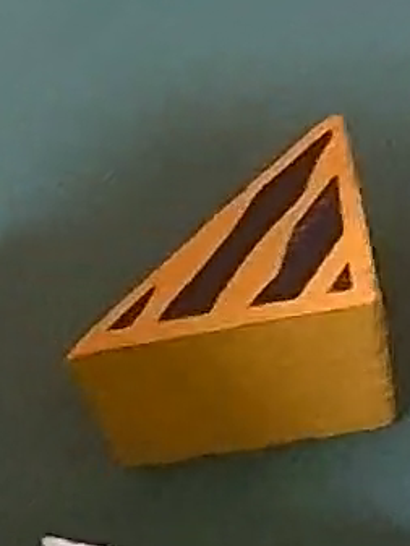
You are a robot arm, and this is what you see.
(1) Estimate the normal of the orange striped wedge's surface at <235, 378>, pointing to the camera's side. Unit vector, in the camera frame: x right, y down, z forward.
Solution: (0.02, 0.70, -0.72)
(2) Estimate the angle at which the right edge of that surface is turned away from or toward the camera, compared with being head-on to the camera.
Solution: 4 degrees away from the camera
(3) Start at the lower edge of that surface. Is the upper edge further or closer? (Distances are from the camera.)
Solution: closer
